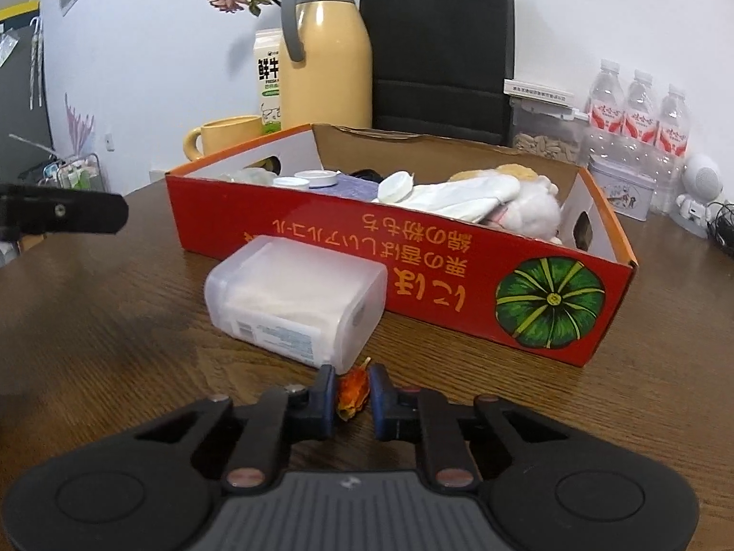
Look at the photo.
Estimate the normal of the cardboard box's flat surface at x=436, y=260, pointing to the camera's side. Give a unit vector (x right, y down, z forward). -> [-0.41, 0.53, -0.74]
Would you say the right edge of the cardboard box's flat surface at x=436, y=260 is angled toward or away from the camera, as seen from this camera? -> Toward.
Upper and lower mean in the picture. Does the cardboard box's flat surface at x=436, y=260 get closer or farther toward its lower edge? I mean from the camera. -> Farther.
